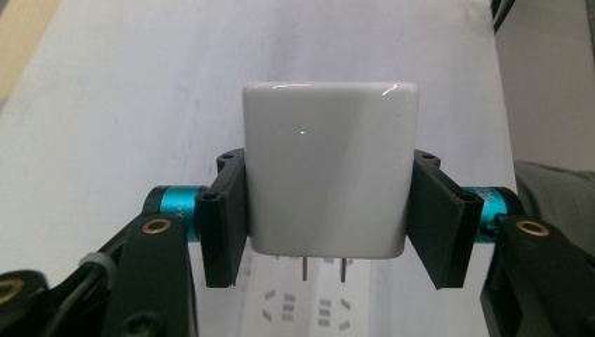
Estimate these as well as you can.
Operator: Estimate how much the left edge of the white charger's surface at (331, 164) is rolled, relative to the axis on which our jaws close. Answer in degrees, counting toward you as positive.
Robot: -3
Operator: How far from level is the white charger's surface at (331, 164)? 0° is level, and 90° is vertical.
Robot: 33 deg.
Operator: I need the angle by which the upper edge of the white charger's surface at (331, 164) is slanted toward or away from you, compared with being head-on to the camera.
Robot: 12 deg toward me.
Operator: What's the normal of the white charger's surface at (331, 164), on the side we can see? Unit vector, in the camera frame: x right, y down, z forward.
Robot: (-0.06, 0.22, -0.97)
